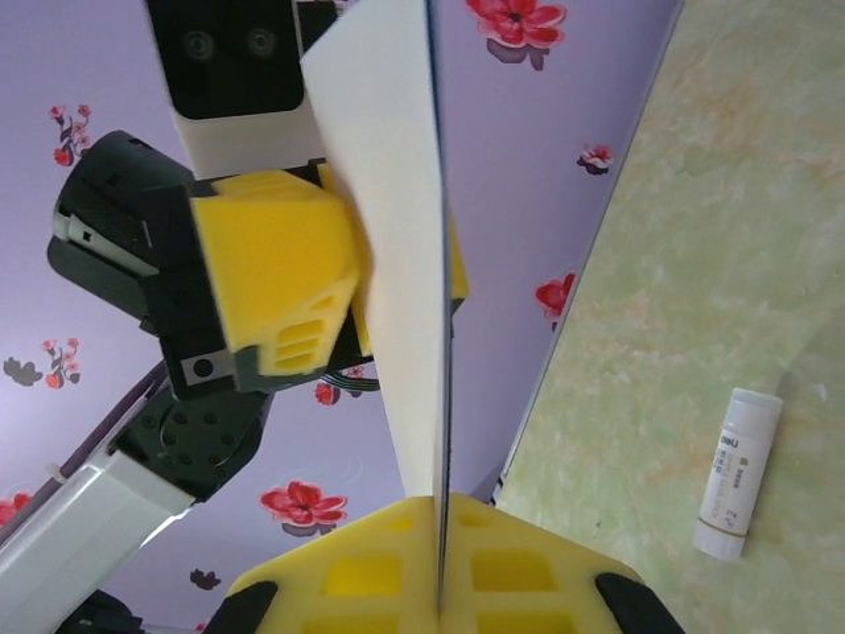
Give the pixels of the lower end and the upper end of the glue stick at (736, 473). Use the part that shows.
(715, 557) and (756, 391)
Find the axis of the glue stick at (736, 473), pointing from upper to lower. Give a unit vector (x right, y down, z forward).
x=-0.24, y=0.97, z=0.00
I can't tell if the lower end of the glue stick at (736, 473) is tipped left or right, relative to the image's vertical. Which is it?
Left
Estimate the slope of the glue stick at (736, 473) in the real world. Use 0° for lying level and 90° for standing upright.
1°
